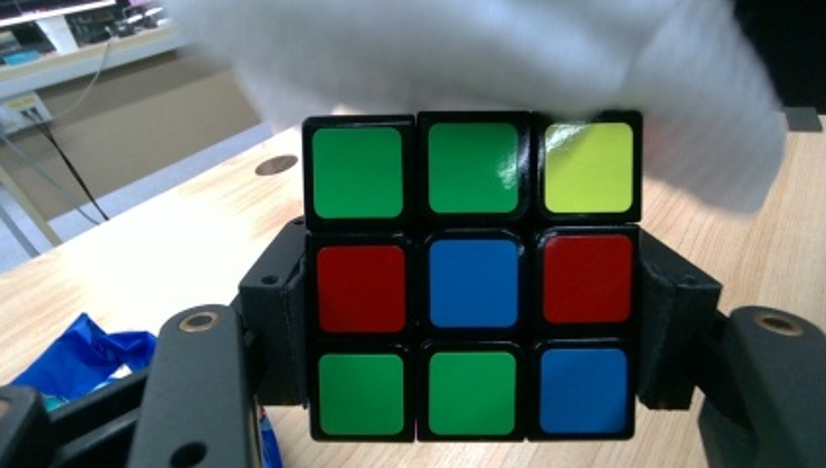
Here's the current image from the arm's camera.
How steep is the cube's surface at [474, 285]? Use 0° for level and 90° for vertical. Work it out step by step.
Normal (right, down, forward): (-0.08, 0.16, -0.98)
Up: (-0.17, -0.81, -0.57)
Result: 64 degrees
